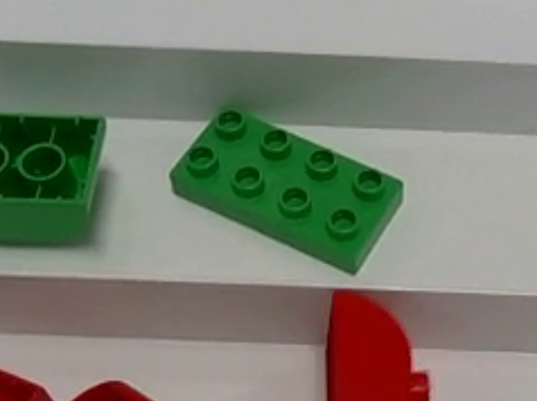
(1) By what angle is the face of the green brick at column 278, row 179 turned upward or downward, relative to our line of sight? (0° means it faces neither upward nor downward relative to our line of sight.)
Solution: upward by 38 deg
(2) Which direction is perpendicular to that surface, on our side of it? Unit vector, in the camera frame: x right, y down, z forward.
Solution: [-0.11, -0.59, -0.80]
